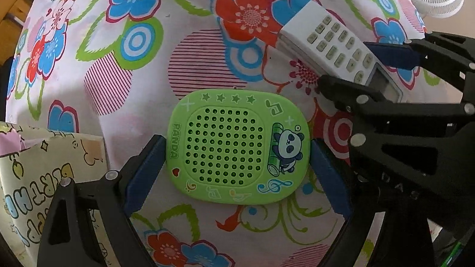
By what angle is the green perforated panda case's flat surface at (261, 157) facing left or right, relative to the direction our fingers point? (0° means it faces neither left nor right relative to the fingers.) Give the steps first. Normal (right, down, forward): x=-0.01, y=-0.06, z=-1.00
Fingers: x=-0.02, y=-0.50, z=0.87
Result: 2° left
